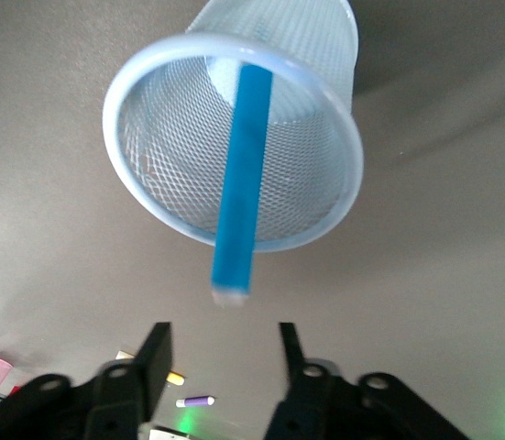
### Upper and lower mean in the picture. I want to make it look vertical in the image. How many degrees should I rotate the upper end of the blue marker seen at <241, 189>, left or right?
turn it left by 7°

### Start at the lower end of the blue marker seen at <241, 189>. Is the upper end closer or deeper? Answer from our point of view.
deeper

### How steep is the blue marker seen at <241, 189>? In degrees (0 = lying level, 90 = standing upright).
60°

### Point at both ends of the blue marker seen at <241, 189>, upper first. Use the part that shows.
<257, 66> and <226, 305>

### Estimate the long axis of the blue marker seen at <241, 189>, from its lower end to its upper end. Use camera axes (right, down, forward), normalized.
(0.11, -0.97, 0.21)

